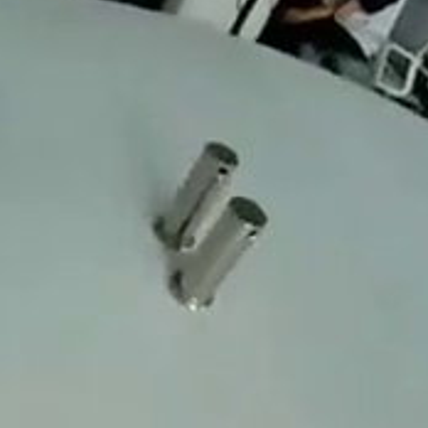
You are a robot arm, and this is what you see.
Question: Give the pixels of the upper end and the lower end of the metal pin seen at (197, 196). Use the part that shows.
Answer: (227, 146) and (166, 246)

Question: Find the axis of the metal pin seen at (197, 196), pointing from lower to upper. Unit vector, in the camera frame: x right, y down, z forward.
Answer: [0.46, -0.70, -0.55]

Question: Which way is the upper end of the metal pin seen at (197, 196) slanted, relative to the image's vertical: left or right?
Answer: Right.

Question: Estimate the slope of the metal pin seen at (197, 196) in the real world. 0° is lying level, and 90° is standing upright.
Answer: 89°.

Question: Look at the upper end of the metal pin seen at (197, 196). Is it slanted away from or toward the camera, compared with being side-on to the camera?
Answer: Toward.

